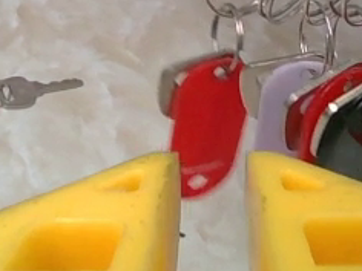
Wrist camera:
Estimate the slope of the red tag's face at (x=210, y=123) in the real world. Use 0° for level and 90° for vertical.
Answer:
78 degrees.
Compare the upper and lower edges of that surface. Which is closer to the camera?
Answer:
Upper.
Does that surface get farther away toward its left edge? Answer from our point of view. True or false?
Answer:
False.
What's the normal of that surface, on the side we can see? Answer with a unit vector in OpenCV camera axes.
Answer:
[0.28, 0.61, -0.74]
